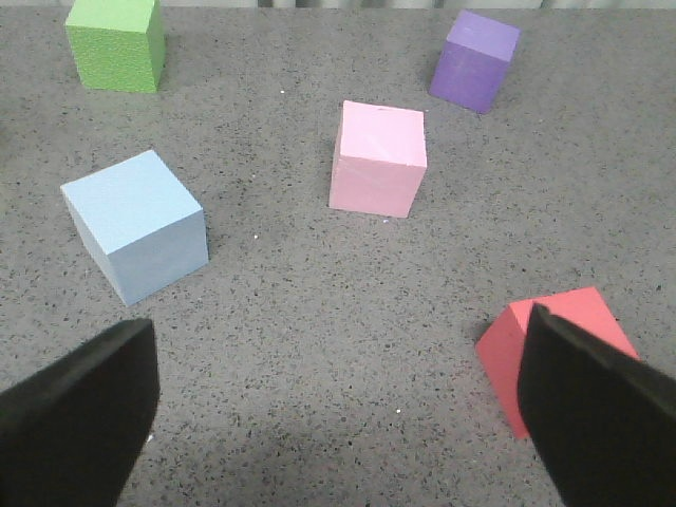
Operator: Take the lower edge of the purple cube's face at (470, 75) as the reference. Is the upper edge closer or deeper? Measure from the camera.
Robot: closer
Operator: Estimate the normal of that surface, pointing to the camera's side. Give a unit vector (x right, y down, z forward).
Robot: (-0.38, 0.73, -0.56)
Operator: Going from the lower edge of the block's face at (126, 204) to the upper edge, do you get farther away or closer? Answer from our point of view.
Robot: farther away
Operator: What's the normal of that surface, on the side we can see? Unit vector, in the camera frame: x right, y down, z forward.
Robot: (0.14, -0.56, -0.81)
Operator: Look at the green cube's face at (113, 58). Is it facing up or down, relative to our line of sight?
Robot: down
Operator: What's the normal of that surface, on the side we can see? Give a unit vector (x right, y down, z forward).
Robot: (0.08, 0.83, -0.55)
